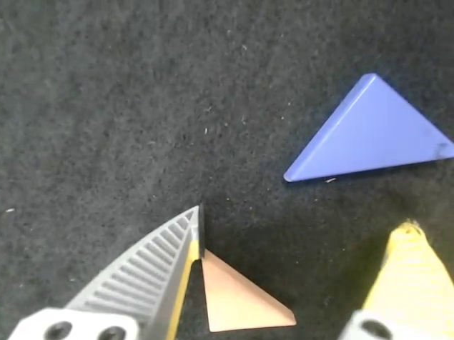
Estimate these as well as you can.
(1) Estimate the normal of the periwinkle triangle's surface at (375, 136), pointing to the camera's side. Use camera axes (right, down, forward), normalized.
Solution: (0.11, 0.22, -0.97)
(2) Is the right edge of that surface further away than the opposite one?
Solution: Yep.
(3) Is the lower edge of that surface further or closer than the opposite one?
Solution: Further.
